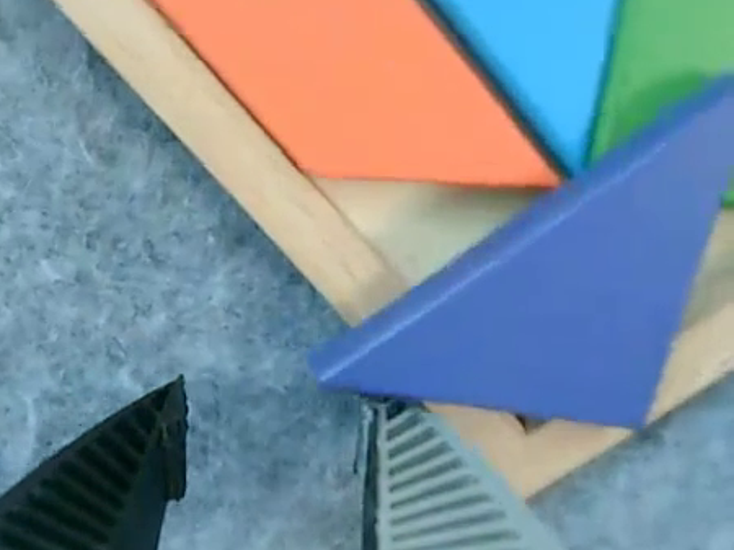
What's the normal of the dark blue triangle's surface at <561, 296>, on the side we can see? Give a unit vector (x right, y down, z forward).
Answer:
x=0.17, y=0.33, z=-0.93
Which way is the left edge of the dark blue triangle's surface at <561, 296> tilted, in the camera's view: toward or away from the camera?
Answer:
Toward.
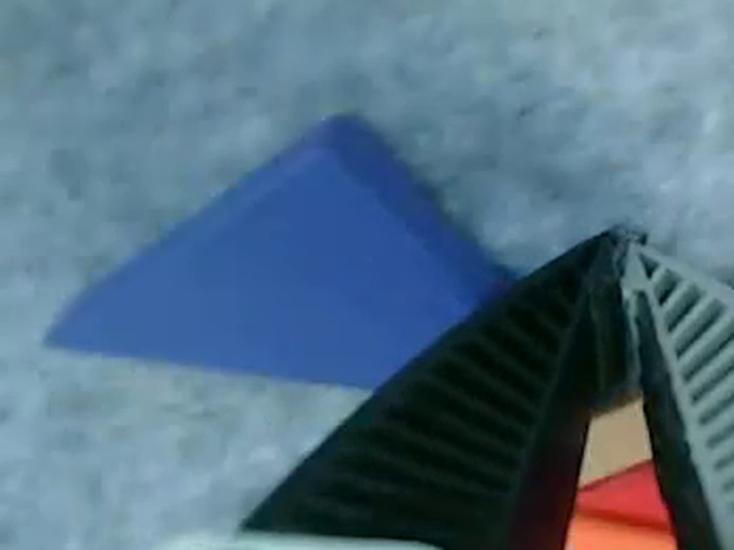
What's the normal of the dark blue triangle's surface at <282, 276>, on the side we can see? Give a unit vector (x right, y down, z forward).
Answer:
x=-0.27, y=0.61, z=-0.74
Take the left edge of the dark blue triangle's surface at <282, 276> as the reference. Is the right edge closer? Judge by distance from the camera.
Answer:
Yes.
